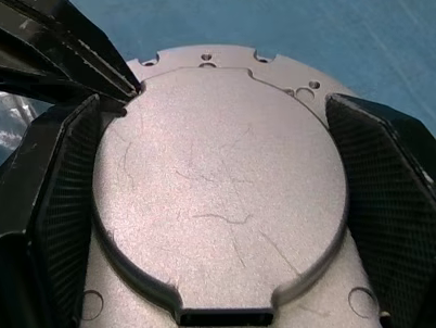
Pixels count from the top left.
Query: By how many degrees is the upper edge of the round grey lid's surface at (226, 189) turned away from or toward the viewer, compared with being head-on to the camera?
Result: 31° away from the viewer
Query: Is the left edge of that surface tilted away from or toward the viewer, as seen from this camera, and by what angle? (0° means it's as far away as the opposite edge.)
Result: 5° toward the viewer
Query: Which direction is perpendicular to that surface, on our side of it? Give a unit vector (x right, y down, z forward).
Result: (0.05, -0.56, -0.83)
